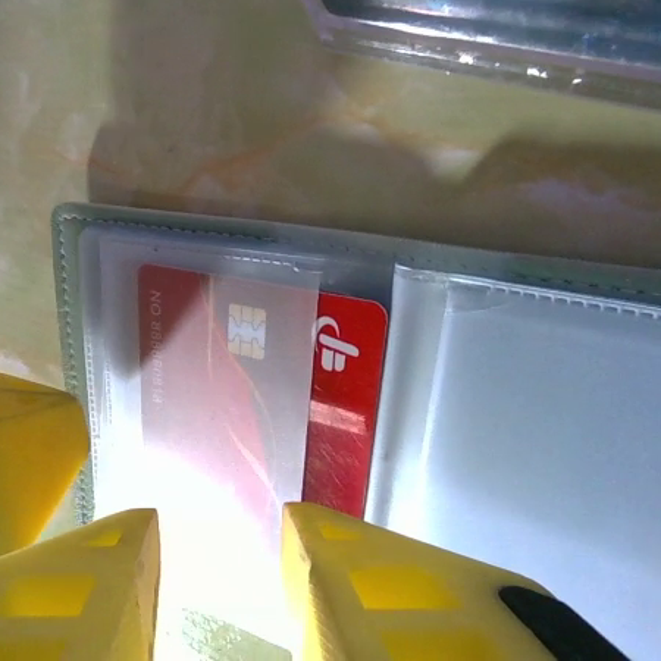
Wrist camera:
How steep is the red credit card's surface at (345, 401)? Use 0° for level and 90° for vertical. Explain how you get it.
Normal (right, down, forward): (-0.40, 0.26, -0.88)
Up: (-0.36, 0.29, -0.89)
Result: 3 degrees
